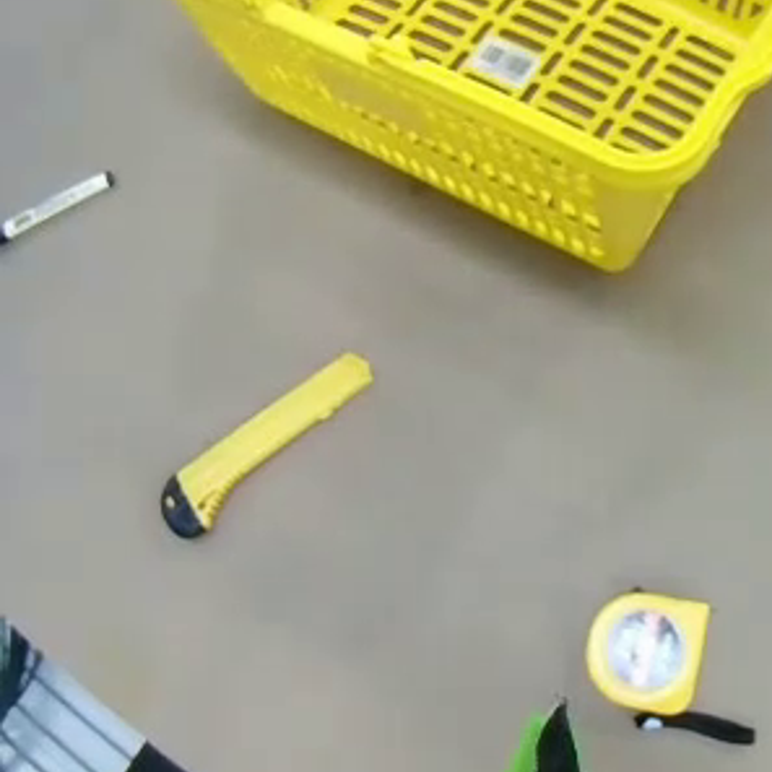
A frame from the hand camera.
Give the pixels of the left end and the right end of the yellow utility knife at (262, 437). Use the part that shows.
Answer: (162, 516) and (365, 362)
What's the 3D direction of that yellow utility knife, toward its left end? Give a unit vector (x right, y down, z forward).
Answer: x=-0.82, y=0.56, z=-0.04
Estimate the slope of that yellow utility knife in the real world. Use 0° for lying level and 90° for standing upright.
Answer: 4°
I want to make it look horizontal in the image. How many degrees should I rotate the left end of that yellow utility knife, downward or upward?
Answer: turn it up by 37°
